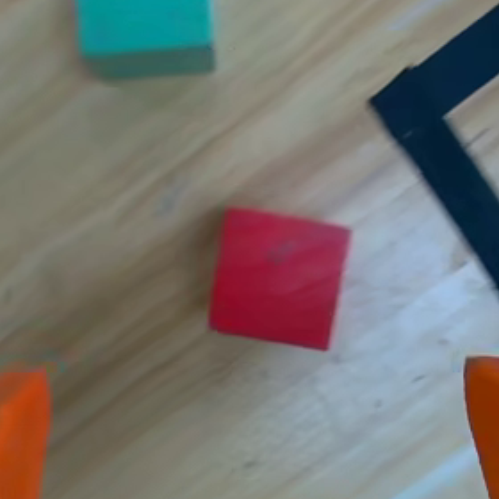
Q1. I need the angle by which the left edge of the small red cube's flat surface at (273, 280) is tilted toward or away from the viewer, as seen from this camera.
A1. 2 degrees toward

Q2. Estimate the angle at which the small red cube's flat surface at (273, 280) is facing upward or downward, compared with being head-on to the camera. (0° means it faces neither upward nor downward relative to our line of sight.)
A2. 3 degrees down

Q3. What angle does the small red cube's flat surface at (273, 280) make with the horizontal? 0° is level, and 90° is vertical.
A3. 2 degrees

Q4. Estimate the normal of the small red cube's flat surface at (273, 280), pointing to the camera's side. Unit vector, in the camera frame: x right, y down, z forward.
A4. x=0.00, y=0.02, z=-1.00

